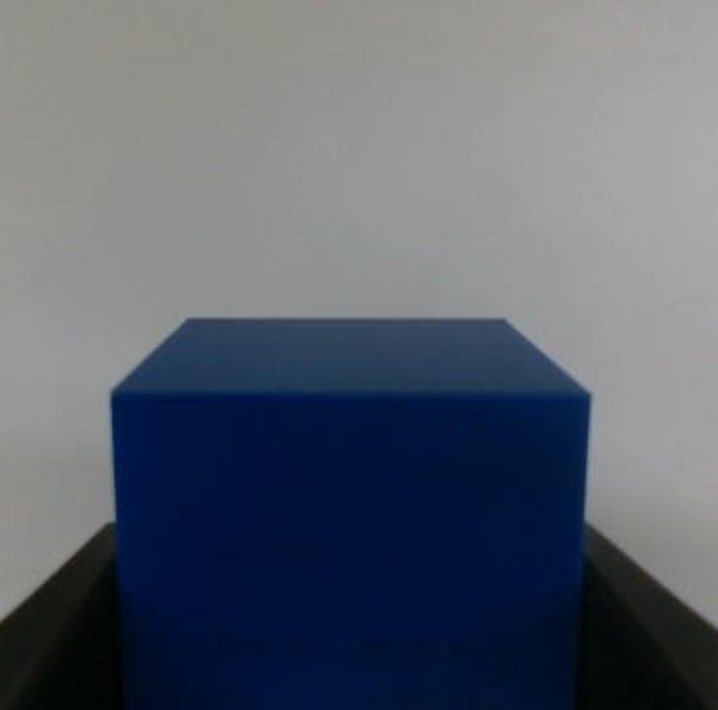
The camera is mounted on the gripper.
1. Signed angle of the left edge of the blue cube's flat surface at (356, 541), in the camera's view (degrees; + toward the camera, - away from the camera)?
5
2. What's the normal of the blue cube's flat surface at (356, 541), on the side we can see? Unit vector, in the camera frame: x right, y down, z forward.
(0.08, 0.07, -0.99)
